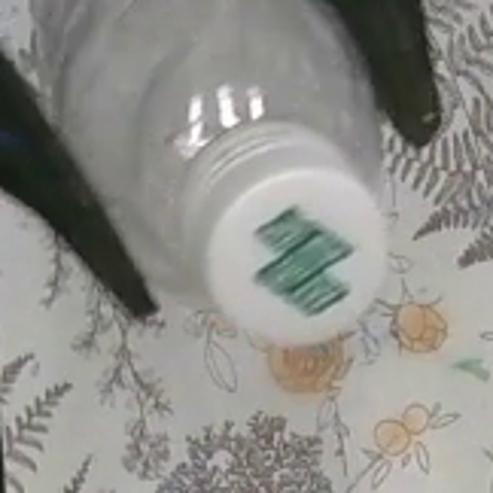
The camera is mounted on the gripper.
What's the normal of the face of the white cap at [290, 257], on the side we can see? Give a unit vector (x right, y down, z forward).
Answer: (0.17, 0.33, -0.93)
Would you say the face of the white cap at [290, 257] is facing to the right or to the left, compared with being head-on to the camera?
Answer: to the right
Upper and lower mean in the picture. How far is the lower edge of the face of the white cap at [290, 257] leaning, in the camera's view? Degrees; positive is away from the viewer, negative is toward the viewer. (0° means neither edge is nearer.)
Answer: 20
